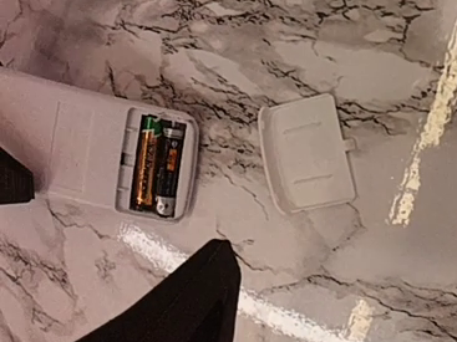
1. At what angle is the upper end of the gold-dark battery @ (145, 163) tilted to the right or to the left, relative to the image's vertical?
6 degrees to the right
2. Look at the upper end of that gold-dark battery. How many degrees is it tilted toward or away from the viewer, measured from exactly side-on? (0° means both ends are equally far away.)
9 degrees toward the viewer
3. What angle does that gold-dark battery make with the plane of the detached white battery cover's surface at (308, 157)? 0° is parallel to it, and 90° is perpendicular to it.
4 degrees
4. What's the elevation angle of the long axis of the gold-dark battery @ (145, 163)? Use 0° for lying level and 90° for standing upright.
4 degrees
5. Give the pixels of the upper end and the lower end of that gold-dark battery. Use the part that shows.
(151, 115) and (141, 211)
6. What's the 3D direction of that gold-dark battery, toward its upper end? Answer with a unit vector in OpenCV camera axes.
x=0.12, y=-0.98, z=-0.15
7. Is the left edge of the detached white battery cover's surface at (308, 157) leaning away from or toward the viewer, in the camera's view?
away from the viewer
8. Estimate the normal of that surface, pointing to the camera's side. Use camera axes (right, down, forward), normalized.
x=-0.42, y=0.02, z=-0.91
